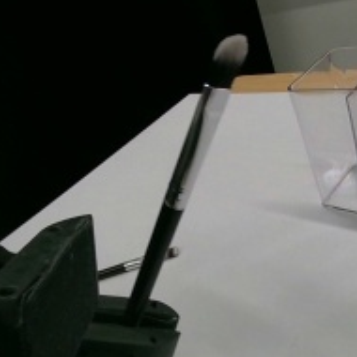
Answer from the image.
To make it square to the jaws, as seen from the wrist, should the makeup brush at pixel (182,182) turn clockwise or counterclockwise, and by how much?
turn it CCW by 20 deg
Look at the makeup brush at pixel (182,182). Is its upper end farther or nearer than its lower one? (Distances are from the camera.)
nearer
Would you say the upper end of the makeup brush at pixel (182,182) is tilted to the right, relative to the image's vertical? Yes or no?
yes
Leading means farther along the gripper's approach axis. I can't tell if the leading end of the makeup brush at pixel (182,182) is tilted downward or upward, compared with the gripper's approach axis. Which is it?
down
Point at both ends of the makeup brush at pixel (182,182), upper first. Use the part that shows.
(238,33) and (128,324)
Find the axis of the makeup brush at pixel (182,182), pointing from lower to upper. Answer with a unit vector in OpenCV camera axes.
[0.30, -0.81, -0.50]
